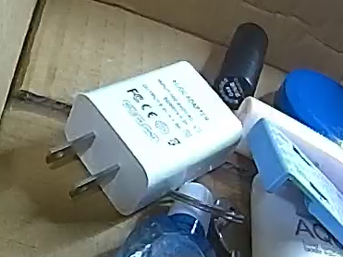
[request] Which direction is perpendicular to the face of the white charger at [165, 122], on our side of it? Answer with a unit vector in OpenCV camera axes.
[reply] [0.39, -0.62, -0.68]
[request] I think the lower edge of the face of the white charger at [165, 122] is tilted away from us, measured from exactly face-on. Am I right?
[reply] no
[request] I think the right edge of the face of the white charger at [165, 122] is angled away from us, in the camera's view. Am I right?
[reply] yes
